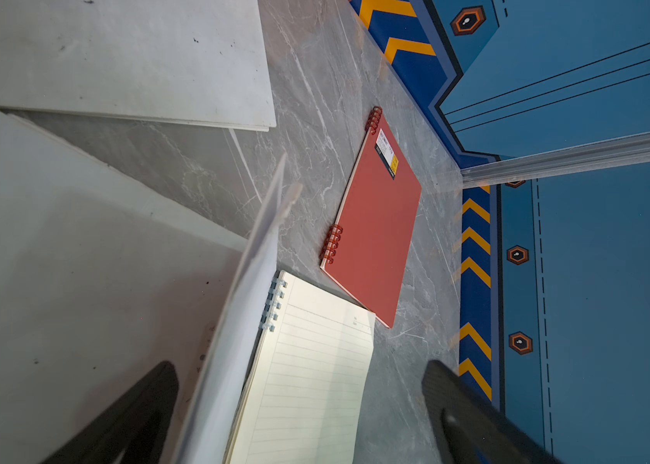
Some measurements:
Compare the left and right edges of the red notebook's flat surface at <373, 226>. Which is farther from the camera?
Right
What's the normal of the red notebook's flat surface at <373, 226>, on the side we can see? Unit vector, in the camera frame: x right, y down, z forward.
x=0.75, y=-0.03, z=-0.66
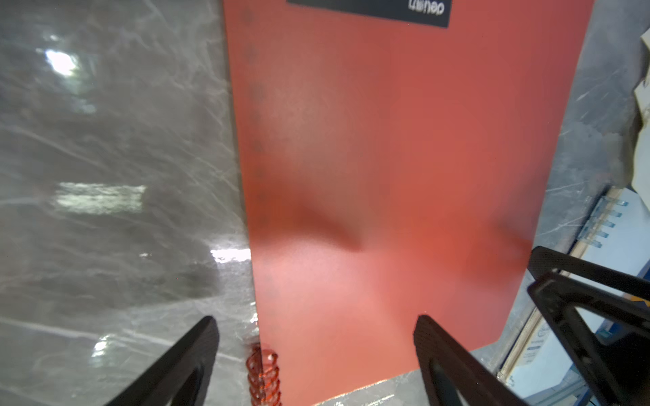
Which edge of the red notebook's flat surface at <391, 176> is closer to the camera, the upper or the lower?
Upper
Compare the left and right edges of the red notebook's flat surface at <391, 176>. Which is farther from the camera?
Right
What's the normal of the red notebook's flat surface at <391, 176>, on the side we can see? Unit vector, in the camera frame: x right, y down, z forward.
x=0.35, y=0.35, z=-0.87
